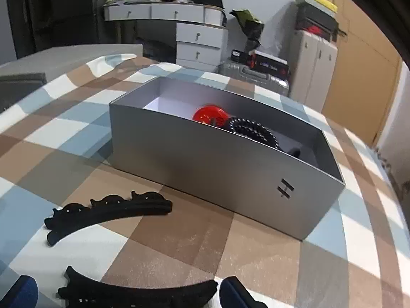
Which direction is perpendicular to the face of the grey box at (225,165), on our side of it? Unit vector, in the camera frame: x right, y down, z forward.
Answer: x=-0.25, y=0.49, z=-0.84
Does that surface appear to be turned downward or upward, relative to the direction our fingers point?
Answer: down
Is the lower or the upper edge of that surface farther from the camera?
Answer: lower
